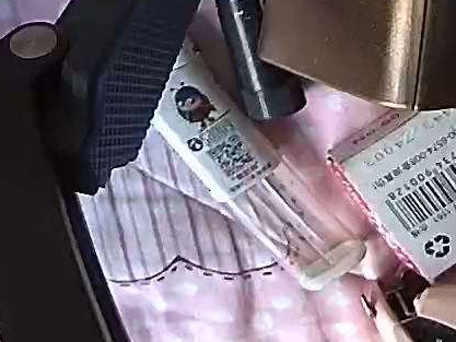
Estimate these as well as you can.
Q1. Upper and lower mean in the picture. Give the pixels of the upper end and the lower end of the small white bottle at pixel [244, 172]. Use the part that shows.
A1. [153, 61] and [345, 275]

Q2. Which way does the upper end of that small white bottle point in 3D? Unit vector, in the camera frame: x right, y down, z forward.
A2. [-0.56, -0.69, -0.46]

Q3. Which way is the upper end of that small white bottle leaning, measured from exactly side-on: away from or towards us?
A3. towards us

